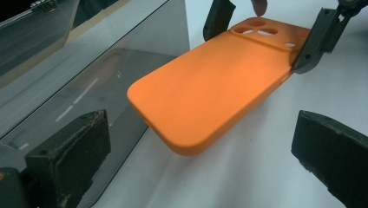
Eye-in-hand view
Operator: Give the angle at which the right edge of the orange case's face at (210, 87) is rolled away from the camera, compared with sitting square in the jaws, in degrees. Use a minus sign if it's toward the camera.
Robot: -9
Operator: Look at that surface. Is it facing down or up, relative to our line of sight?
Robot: up
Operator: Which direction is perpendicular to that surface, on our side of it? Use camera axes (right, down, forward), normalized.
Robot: x=-0.15, y=-0.67, z=-0.72
